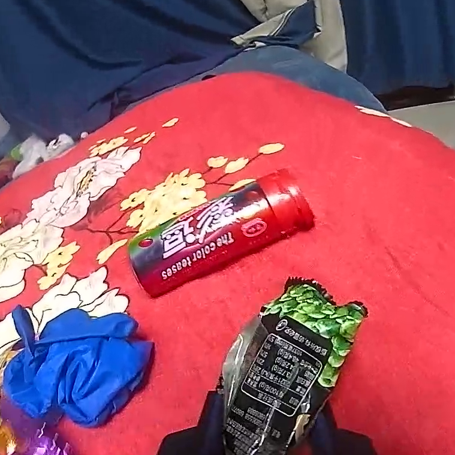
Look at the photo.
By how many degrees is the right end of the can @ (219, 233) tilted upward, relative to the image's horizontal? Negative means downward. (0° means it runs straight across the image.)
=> 26
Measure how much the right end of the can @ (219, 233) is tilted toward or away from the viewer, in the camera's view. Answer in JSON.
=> {"direction": "toward", "degrees": 1}
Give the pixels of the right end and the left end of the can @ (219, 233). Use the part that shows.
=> (305, 193) and (136, 276)
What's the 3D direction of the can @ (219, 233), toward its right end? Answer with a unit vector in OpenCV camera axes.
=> (0.90, -0.44, 0.01)
